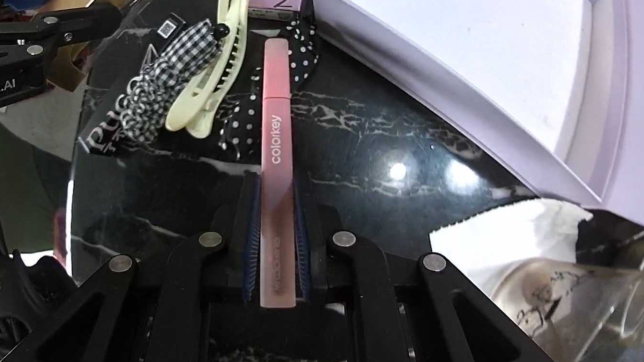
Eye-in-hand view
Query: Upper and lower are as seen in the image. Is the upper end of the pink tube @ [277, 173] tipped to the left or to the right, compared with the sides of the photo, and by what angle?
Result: left by 1 deg
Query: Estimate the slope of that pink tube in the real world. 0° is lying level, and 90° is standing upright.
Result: 20 deg
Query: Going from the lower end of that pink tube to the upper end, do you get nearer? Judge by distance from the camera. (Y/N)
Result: N
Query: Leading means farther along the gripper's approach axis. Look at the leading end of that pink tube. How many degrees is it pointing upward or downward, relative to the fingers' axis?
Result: up by 40 deg
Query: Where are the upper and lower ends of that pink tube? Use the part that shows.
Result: [275, 38] and [279, 308]
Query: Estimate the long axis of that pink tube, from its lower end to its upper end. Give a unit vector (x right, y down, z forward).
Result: (-0.08, -0.94, 0.34)
